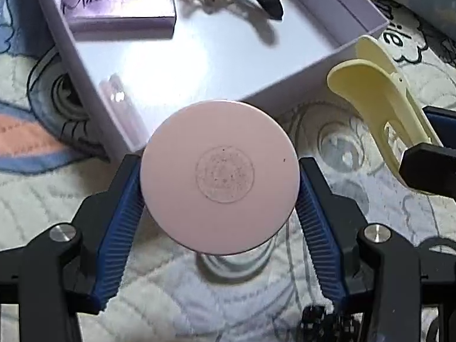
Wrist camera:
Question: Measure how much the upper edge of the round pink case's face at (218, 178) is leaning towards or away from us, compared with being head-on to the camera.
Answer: Away by 7°.

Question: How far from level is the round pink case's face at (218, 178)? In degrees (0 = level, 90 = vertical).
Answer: 15°.

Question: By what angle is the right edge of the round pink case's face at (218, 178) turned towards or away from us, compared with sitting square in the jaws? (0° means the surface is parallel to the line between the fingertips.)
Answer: Away by 3°.

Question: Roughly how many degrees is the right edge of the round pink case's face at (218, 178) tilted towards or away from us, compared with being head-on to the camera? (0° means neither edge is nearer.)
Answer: Away by 5°.

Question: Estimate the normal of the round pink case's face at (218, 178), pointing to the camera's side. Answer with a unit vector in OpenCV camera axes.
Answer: (0.11, -0.15, -0.98)

